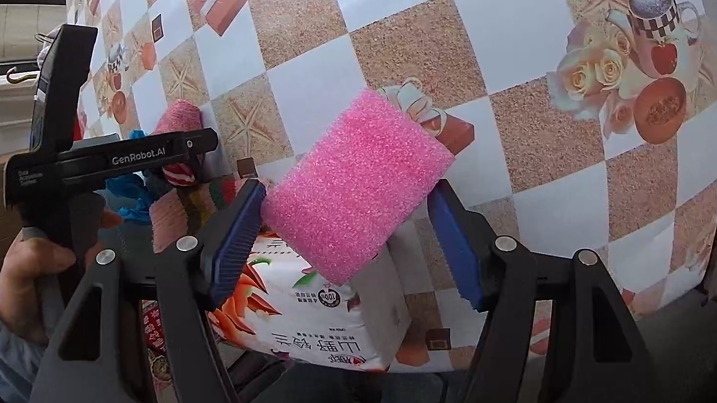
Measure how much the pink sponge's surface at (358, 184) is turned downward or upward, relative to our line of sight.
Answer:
upward by 3°
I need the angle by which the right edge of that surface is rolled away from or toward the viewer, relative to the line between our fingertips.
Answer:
toward the viewer by 10°
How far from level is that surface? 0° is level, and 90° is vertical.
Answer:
27°
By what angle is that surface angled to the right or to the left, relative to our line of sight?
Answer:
to the left by 7°
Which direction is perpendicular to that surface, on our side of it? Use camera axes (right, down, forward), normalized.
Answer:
(-0.13, 0.01, -0.99)
